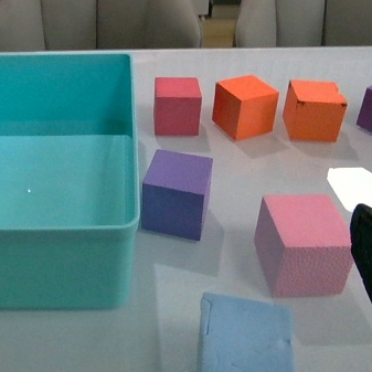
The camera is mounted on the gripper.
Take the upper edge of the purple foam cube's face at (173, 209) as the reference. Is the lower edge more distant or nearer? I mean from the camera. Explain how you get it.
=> Normal (right, down, forward): (-0.17, 0.65, -0.74)
Result: More distant.
